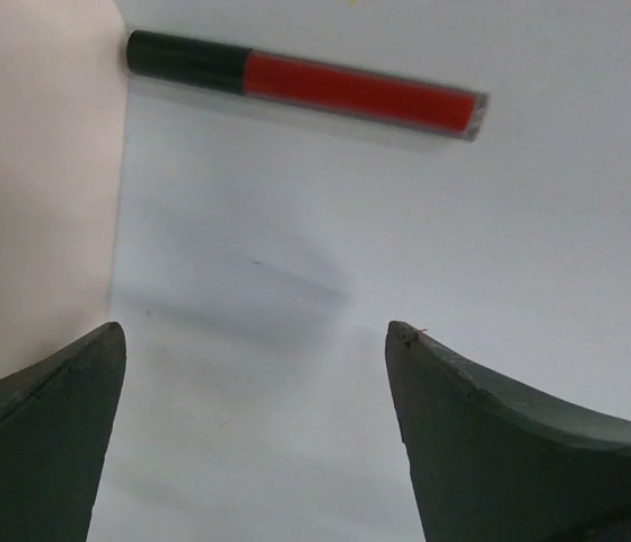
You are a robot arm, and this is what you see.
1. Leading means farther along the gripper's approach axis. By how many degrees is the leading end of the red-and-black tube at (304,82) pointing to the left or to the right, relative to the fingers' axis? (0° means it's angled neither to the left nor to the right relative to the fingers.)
left by 71°
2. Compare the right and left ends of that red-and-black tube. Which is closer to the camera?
right
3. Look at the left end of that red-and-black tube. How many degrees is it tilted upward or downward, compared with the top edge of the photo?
up by 12°
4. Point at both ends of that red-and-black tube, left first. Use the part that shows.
(126,47) and (482,119)
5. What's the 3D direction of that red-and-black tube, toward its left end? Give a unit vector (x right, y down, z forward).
x=-0.96, y=-0.27, z=0.07
